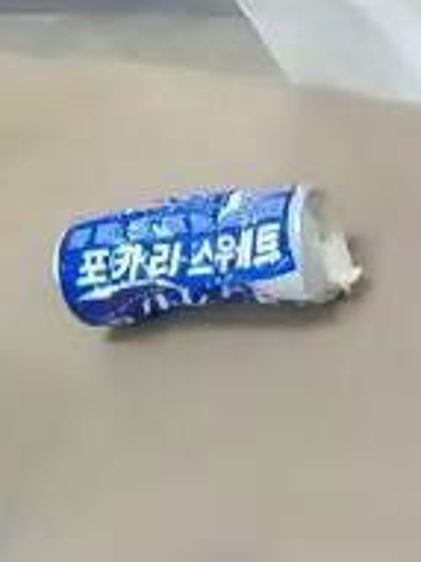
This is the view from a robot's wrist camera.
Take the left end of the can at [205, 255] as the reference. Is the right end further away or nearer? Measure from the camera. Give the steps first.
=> Ends: right [355, 234]; left [56, 278]
Axis, left to right (right, down, forward): [0.88, -0.12, -0.46]
Result: nearer
